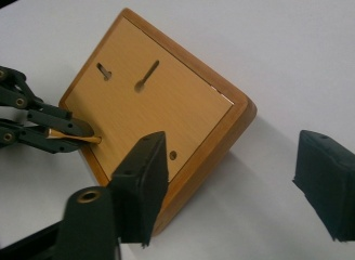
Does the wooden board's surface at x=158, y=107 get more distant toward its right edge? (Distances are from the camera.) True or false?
False

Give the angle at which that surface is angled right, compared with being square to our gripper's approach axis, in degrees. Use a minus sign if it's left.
-32

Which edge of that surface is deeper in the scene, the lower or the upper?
The upper edge

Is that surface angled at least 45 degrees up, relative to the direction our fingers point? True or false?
False

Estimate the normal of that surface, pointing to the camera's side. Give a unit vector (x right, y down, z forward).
(-0.59, -0.17, -0.79)

